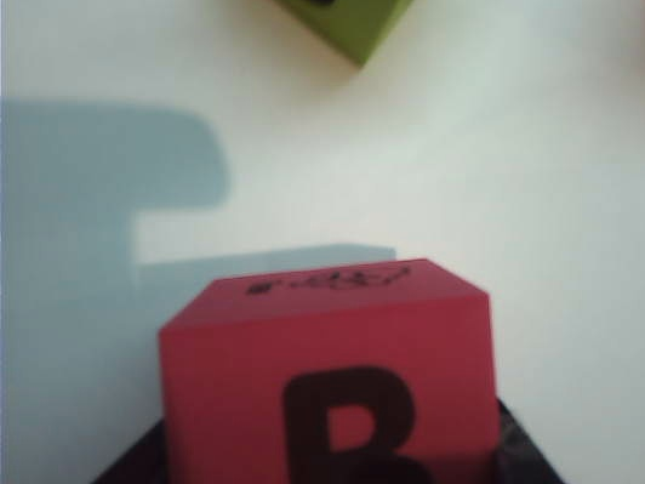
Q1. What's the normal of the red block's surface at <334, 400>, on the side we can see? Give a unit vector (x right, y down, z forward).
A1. x=0.02, y=0.10, z=-0.99

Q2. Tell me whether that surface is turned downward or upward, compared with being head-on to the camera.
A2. Down

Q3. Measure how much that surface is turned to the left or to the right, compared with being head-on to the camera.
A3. Right by 3°

